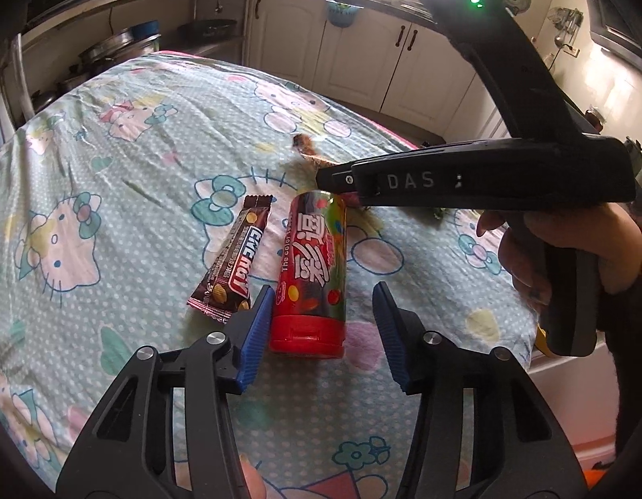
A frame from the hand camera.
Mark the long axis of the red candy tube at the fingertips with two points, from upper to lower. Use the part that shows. (x=316, y=190) and (x=305, y=356)
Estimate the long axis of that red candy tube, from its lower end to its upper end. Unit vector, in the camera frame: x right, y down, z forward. (0.04, -0.87, 0.49)
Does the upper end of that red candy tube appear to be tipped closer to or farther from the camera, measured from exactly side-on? farther
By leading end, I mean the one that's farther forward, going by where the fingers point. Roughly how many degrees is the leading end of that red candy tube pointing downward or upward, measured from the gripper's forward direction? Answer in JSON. {"direction": "up", "degrees": 41}
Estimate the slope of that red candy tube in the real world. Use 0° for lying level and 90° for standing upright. 0 degrees
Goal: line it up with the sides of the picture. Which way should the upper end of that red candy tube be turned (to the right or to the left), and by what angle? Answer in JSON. {"turn": "left", "degrees": 3}
